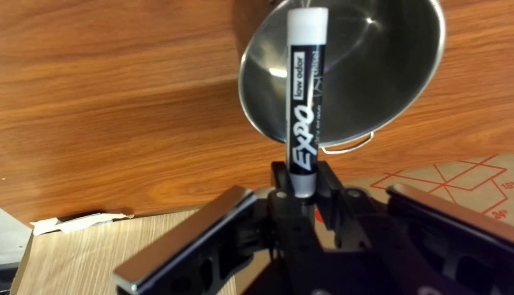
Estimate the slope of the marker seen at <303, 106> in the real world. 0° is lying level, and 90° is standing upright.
26°
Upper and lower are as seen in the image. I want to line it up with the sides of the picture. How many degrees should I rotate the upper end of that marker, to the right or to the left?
turn it 2° left
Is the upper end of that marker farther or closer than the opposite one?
closer
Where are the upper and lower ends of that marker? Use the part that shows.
<306, 7> and <300, 197>
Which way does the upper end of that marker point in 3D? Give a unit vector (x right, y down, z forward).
(-0.03, -0.91, -0.41)
